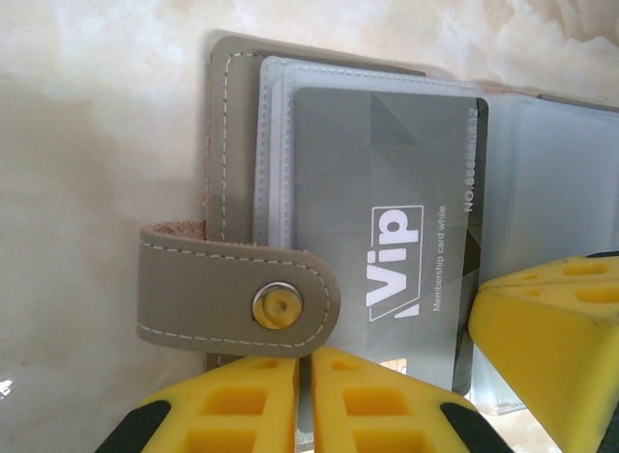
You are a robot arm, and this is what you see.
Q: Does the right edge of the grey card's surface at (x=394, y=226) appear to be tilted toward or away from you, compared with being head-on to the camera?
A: away
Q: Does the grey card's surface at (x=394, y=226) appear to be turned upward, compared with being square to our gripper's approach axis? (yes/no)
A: yes
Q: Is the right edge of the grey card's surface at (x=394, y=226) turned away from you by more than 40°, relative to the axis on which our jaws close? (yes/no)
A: no
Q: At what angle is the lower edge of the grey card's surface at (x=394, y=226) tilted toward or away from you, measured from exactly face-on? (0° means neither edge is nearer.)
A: away by 6°
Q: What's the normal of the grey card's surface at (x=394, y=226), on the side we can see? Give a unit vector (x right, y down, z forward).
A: [0.33, 0.09, -0.94]
